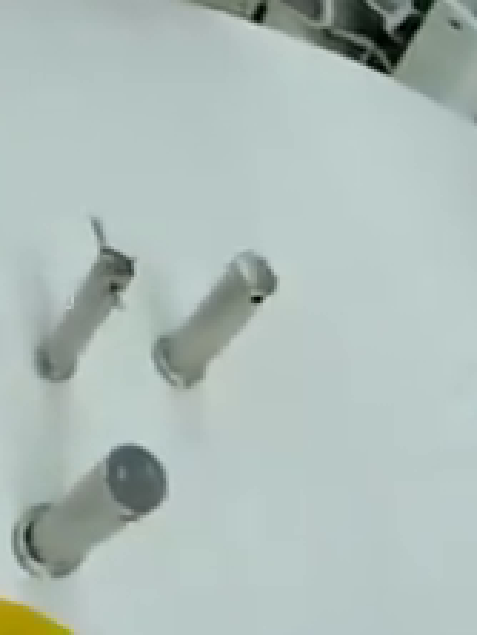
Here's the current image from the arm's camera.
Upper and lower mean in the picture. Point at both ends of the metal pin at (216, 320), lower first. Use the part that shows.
(165, 376) and (265, 262)
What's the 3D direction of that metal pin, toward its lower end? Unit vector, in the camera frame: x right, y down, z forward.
x=-0.55, y=0.57, z=0.61
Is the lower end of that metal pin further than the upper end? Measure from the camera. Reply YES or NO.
YES
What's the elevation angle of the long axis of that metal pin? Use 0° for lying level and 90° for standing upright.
89°
